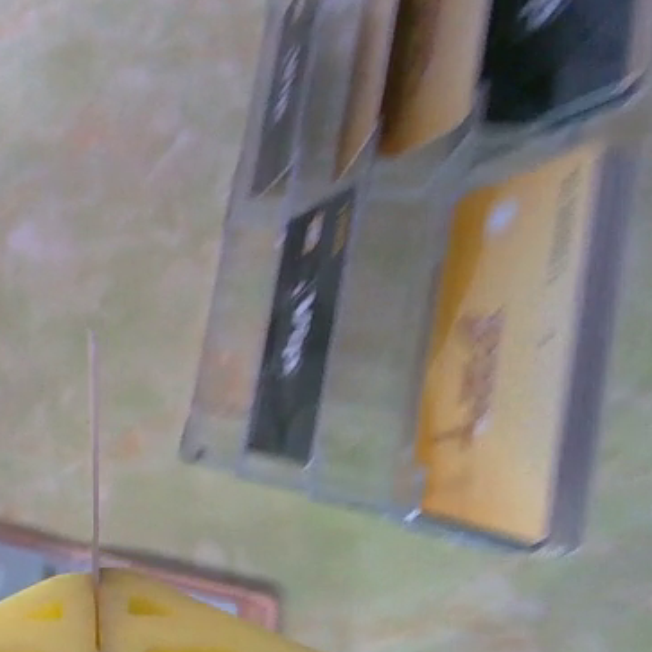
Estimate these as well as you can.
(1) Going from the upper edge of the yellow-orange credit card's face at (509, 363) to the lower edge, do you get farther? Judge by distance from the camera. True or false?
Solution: False
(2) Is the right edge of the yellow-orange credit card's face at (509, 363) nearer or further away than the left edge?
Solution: Nearer
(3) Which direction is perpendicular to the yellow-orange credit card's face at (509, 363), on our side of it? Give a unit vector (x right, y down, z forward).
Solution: [-0.82, -0.24, -0.53]
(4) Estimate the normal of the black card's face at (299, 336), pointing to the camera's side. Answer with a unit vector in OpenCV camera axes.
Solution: [-0.88, -0.21, -0.43]
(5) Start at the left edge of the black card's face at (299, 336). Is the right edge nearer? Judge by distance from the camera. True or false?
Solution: True
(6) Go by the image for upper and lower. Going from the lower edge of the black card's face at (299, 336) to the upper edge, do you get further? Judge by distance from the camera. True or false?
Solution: True
